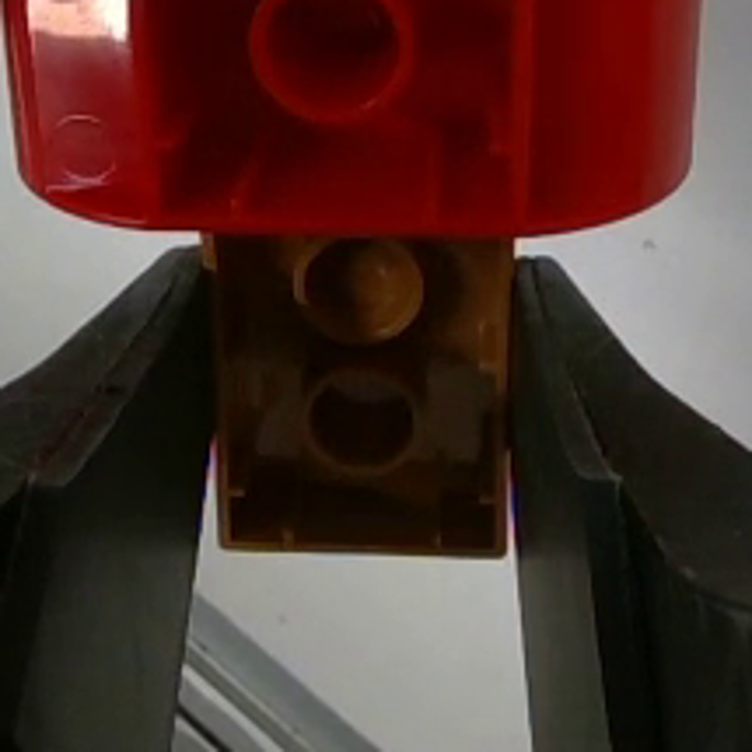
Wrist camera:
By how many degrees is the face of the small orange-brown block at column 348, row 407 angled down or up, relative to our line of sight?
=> down by 30 deg
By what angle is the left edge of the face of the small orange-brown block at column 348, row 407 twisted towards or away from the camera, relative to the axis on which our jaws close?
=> away by 2 deg
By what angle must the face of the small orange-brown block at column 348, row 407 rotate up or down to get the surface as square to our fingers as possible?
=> turn it down by 32 deg
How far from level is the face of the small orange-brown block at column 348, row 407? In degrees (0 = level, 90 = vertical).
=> 25 deg
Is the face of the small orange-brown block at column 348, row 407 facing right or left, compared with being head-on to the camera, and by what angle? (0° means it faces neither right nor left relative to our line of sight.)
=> left by 6 deg
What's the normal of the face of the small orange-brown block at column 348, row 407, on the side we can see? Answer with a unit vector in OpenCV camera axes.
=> x=-0.07, y=0.48, z=-0.87
